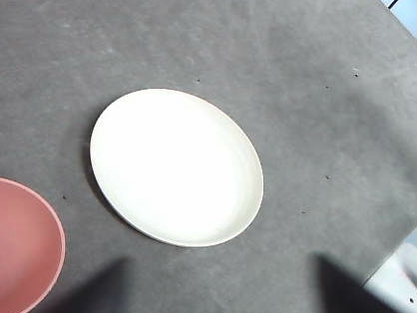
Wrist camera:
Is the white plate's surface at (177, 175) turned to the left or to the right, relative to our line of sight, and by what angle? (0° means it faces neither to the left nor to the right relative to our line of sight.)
24° to the right.
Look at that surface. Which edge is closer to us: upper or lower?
The lower edge.
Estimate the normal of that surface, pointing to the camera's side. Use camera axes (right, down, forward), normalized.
x=0.41, y=-0.54, z=-0.74
